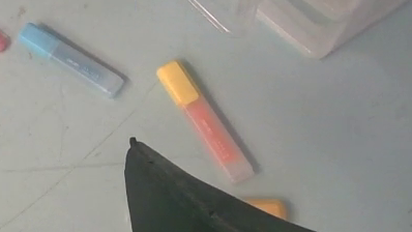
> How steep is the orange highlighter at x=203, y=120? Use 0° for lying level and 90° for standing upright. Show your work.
Ends: upper x=164, y=65; lower x=246, y=179
Axis, lower to upper (right, down, forward): x=-0.55, y=-0.81, z=0.20
Up: x=0.04, y=-0.32, z=-0.95
Result: 3°
